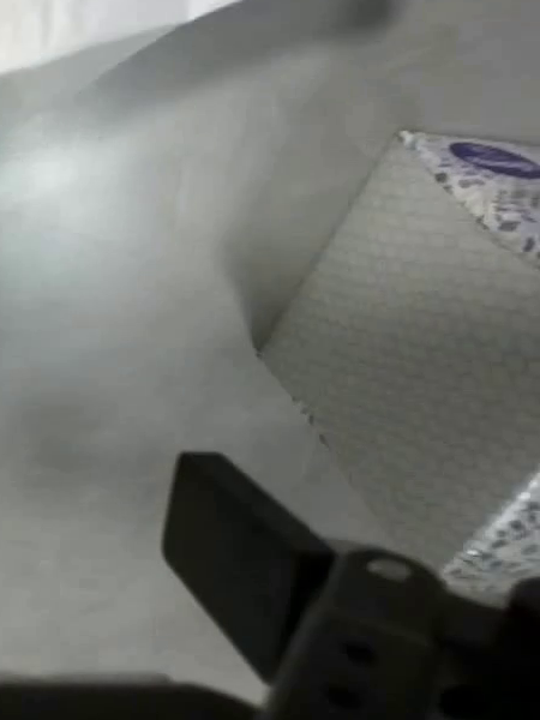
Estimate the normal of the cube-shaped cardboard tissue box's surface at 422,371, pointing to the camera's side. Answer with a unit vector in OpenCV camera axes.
x=-0.83, y=-0.08, z=-0.55

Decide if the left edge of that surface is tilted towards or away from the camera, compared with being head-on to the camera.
away from the camera

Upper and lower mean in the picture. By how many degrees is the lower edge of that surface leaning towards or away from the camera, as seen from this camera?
7 deg towards the camera

